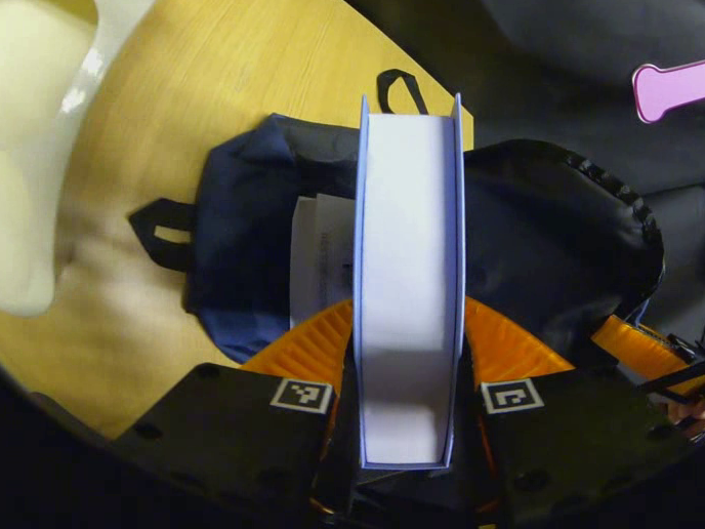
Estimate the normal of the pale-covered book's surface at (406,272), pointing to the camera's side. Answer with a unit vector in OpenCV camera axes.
[-0.18, 0.10, -0.98]
